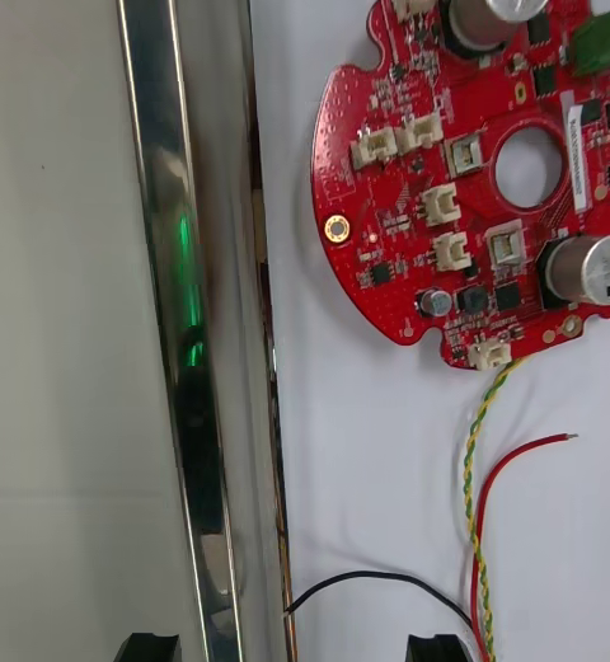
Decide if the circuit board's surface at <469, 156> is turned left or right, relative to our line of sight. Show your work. Normal (right, down, forward): [0.15, 0.12, -0.98]
Result: right
